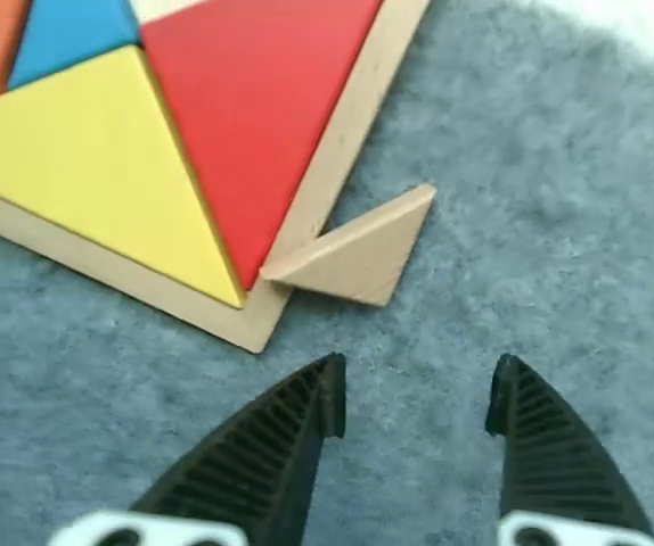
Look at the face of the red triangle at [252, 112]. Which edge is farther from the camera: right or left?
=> the left edge
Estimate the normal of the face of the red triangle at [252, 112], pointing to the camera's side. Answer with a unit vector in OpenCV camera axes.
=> (-0.13, 0.19, -0.97)
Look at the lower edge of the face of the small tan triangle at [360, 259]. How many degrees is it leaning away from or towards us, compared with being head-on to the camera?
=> away from us by 16 deg
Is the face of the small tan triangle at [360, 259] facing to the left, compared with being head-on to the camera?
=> no
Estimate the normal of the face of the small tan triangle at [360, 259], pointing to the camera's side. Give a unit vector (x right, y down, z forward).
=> (0.20, 0.29, -0.94)
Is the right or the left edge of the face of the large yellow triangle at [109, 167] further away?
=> the left edge
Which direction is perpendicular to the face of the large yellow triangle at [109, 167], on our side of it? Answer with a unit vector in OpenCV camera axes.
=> (-0.10, 0.19, -0.98)
